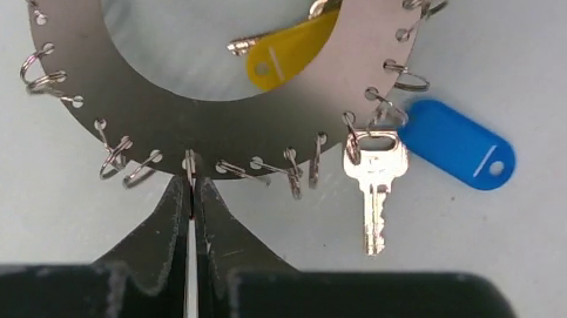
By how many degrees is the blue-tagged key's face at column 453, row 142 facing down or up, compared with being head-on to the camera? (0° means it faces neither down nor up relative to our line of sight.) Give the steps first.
Normal (right, down, forward): x=0.03, y=0.13, z=-0.99
Result: 6 deg down.

